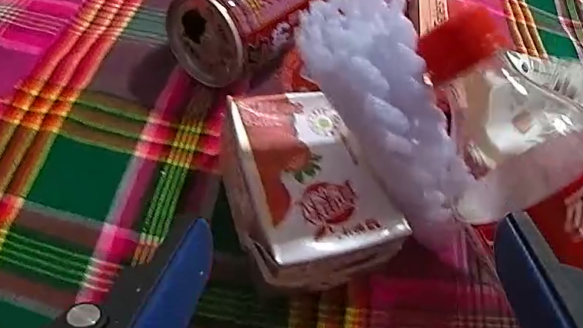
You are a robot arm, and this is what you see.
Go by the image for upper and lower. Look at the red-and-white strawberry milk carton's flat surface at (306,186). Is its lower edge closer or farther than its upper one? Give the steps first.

Normal (right, down, forward): (0.23, -0.60, -0.77)
Result: closer

